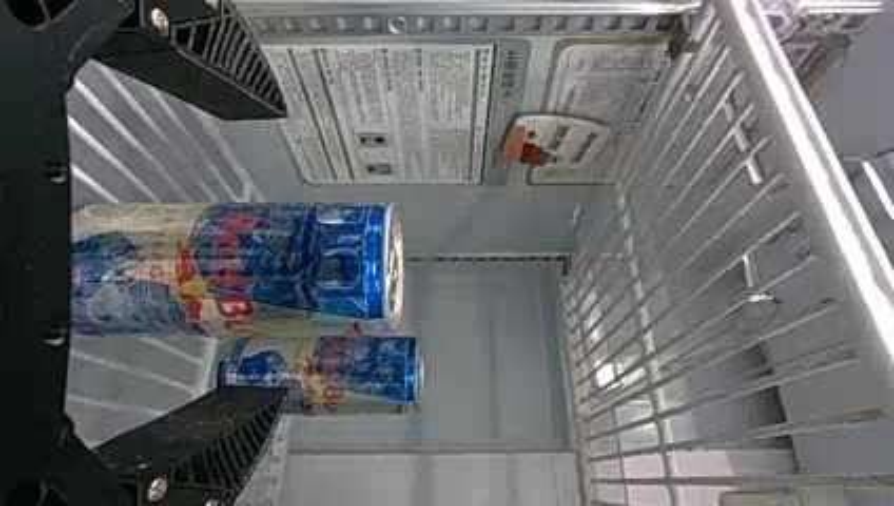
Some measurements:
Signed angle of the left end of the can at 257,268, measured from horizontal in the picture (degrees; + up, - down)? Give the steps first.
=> Ends: left 71,275; right 402,262
Result: -2
